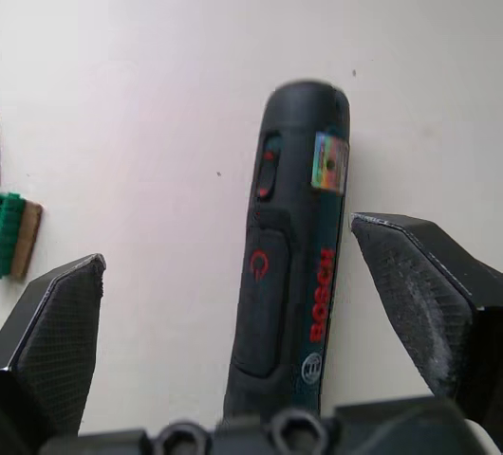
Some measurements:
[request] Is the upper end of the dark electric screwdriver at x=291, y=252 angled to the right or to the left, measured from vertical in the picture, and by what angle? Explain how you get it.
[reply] Ends: upper x=304, y=81; lower x=276, y=429
Result: Right by 5°.
